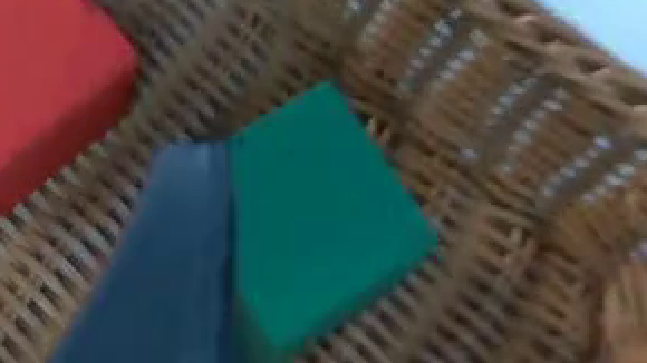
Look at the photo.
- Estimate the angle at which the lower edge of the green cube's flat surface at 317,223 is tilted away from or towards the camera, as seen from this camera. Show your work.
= Normal (right, down, forward): [0.16, -0.27, -0.95]
Result: 14 degrees towards
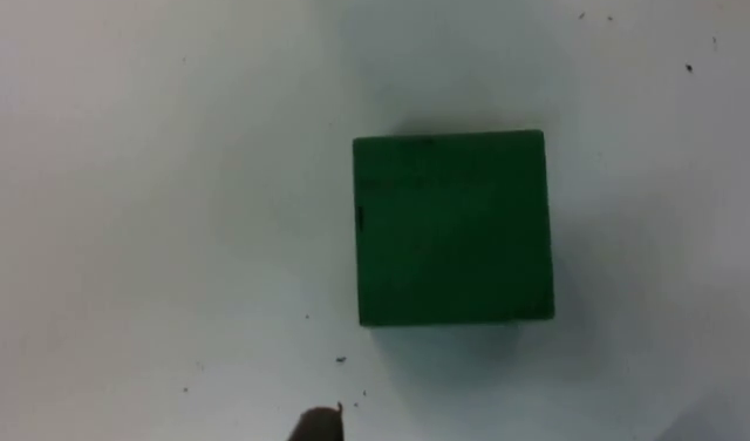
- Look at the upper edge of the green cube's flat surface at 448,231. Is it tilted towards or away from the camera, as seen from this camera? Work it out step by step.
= Normal (right, down, forward): [-0.05, -0.16, -0.99]
Result: away
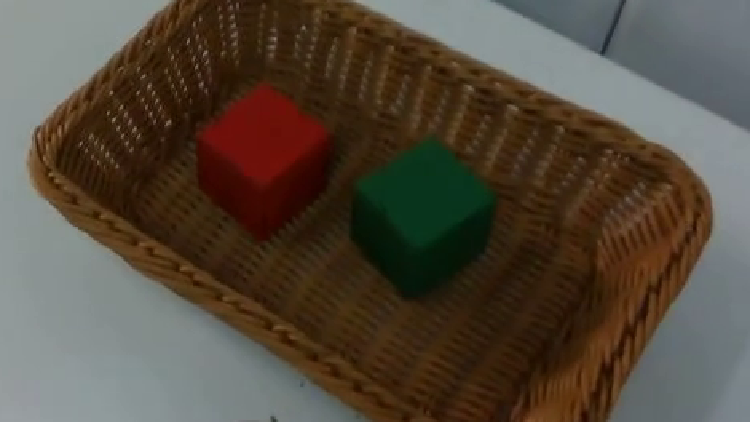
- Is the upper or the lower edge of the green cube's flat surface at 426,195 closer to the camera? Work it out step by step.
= Normal (right, down, forward): [0.07, -0.57, -0.82]
Result: lower
